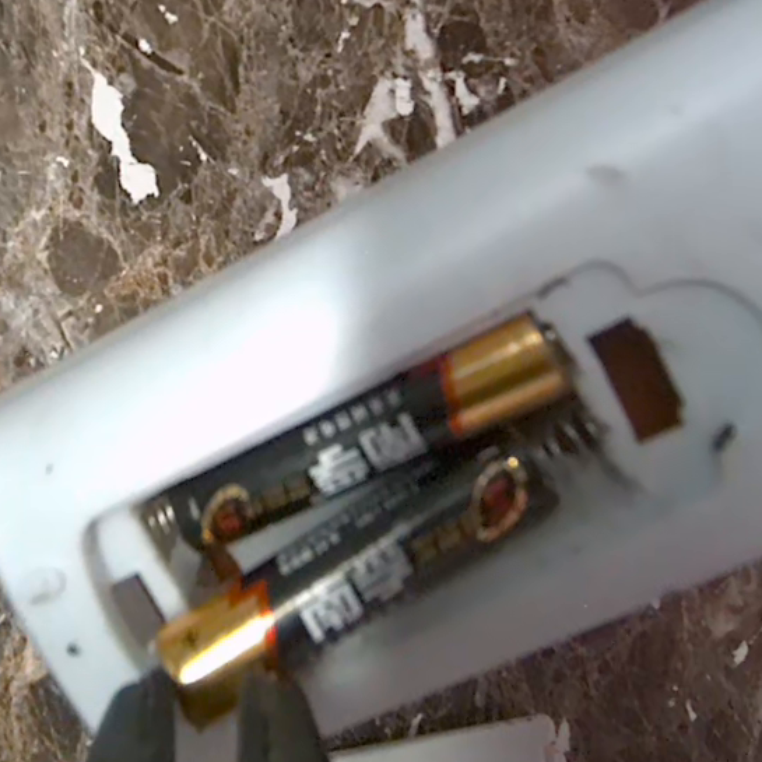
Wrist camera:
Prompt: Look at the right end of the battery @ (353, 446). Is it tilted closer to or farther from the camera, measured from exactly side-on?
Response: Closer to the camera.

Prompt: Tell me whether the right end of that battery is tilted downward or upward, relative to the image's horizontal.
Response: Upward.

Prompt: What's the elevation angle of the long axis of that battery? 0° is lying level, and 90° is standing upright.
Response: 34°.

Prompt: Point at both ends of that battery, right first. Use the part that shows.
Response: (558, 348) and (152, 541)

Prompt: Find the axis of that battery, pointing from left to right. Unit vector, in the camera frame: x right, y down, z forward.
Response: [0.85, -0.41, -0.33]

